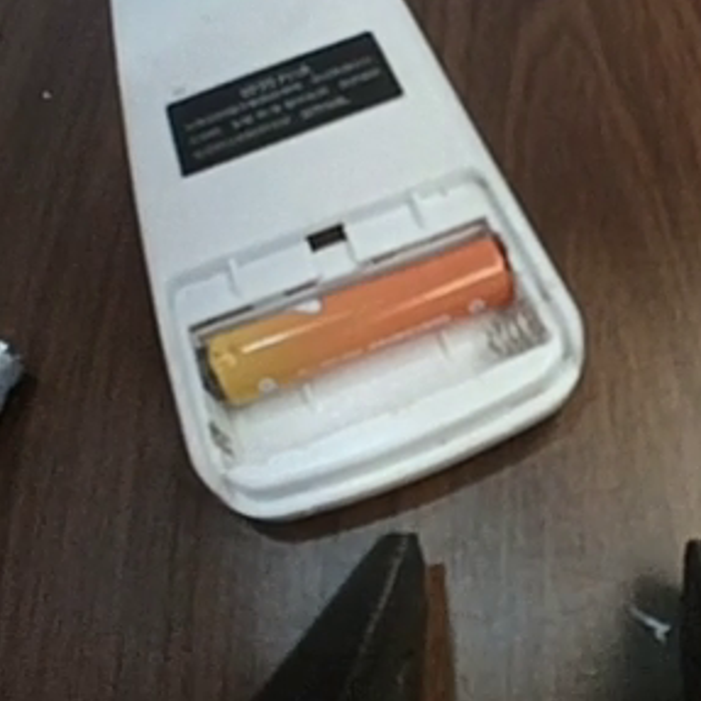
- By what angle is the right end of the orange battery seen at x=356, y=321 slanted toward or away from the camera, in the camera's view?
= 5° away
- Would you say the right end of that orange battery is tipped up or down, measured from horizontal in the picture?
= up
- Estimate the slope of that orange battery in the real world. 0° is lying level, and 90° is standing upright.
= 4°
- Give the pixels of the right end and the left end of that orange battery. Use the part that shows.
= x=507, y=262 and x=205, y=378
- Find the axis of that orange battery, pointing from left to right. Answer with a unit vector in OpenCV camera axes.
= x=0.93, y=-0.37, z=0.06
